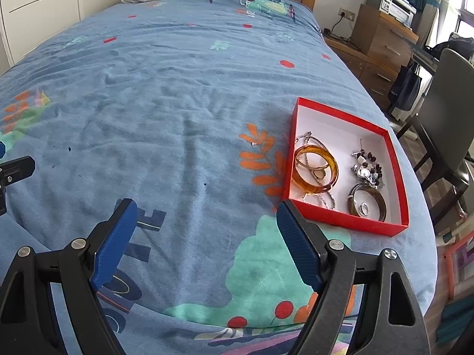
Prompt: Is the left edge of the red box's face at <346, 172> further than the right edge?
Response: No.

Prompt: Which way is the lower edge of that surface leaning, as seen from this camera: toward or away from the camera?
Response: Toward.

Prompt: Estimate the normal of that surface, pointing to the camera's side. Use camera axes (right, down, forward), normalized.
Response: [0.14, -0.53, -0.83]

